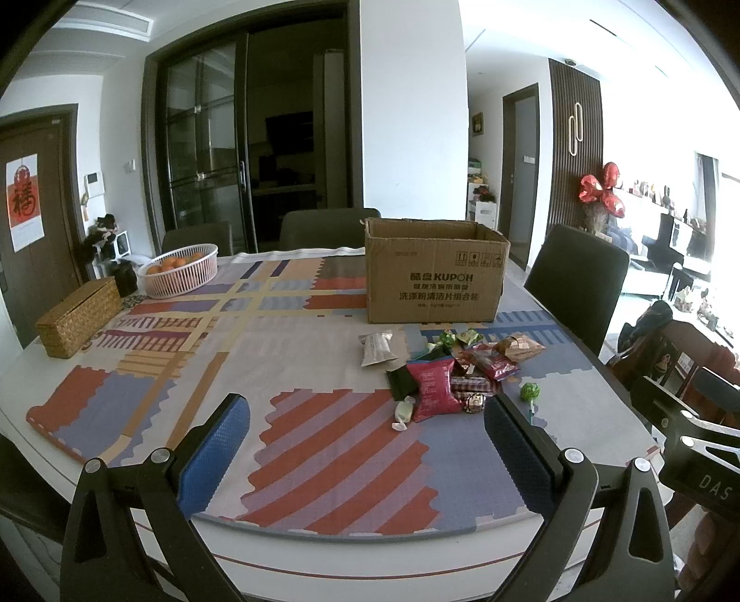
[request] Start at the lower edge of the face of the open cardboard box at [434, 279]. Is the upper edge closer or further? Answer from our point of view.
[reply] Closer
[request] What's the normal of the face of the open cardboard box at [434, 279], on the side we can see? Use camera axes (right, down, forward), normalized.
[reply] x=-0.01, y=0.49, z=-0.87
